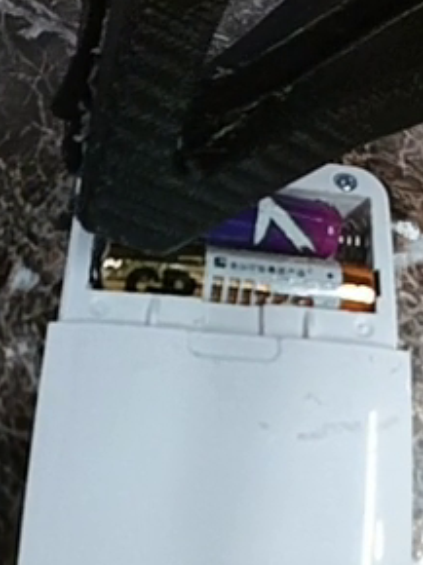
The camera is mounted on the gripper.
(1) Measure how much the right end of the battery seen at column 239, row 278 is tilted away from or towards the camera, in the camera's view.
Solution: away from the camera by 5 degrees
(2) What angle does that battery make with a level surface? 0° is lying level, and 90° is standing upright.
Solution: 0 degrees
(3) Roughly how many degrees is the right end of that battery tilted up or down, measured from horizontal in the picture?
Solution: down by 4 degrees
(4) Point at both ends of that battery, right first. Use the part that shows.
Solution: column 377, row 290 and column 100, row 269
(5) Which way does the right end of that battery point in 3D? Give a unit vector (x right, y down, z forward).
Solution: x=1.00, y=0.07, z=0.04
